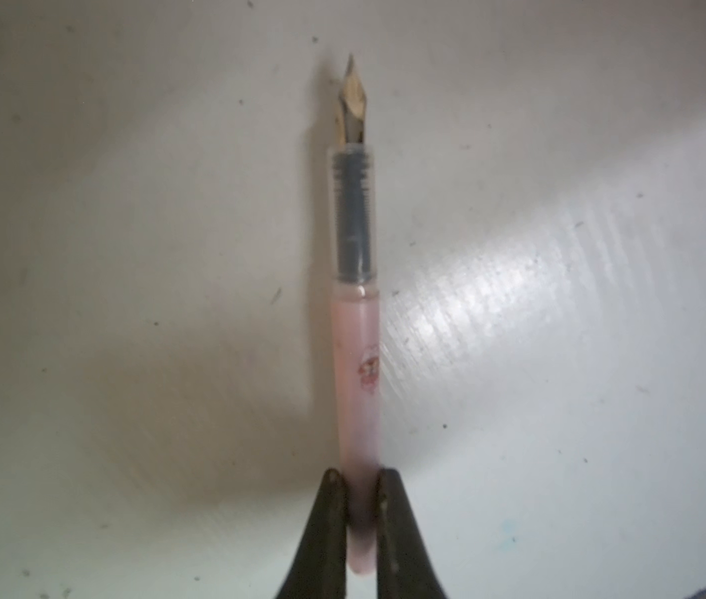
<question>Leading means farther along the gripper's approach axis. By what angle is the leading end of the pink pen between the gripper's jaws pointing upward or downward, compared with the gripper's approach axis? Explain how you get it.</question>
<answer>Ends: upper (x=348, y=56); lower (x=363, y=573)
Axis, lower to upper (right, down, forward): [-0.03, -0.98, -0.21]
Fingers: [0.01, -0.45, 0.89]
Result: Upward by 75 degrees</answer>
